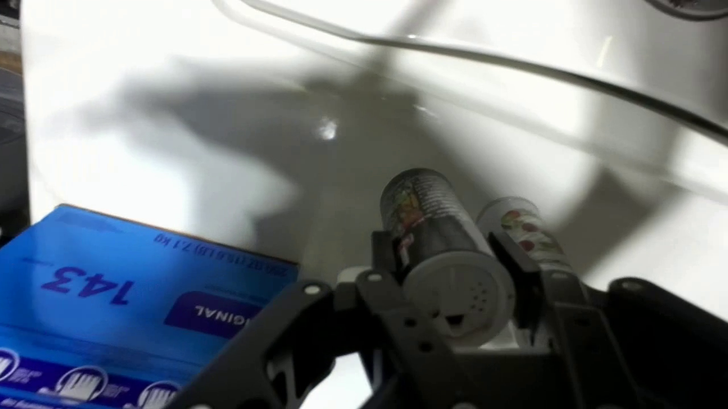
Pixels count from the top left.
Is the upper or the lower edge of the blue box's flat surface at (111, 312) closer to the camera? lower
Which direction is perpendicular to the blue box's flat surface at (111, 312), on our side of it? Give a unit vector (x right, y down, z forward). x=0.35, y=-0.83, z=-0.44
